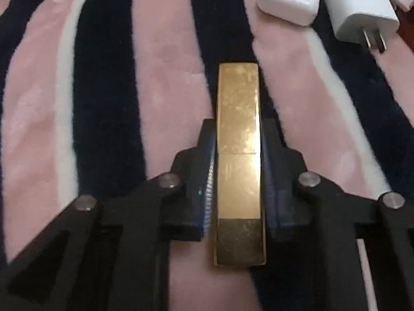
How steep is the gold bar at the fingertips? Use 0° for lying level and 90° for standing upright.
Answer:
4 degrees
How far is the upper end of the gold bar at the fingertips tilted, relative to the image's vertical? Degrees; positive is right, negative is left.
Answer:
1
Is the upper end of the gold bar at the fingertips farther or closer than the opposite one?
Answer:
Farther
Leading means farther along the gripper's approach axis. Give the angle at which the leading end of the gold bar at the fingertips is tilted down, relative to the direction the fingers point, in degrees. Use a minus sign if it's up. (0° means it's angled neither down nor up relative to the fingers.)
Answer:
-40
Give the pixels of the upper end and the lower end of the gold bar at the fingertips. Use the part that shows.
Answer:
column 239, row 62 and column 237, row 269
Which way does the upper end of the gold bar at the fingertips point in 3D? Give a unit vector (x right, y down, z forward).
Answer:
[0.06, -0.97, 0.23]
